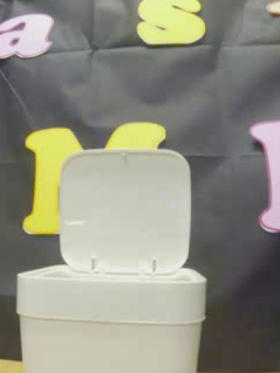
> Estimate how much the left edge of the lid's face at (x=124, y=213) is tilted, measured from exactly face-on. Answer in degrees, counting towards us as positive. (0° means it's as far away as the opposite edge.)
-5
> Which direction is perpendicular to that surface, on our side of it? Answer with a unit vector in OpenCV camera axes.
x=-0.04, y=-0.09, z=-1.00
